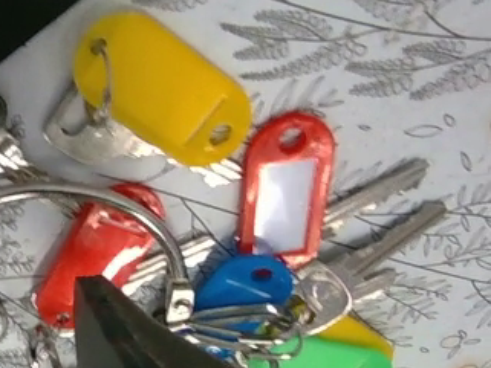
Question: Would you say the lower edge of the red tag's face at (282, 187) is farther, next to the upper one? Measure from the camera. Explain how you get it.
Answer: Normal (right, down, forward): [0.36, 0.52, -0.77]
Result: Yes

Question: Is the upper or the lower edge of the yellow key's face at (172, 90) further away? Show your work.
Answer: Normal (right, down, forward): [0.45, 0.49, -0.74]
Result: Lower

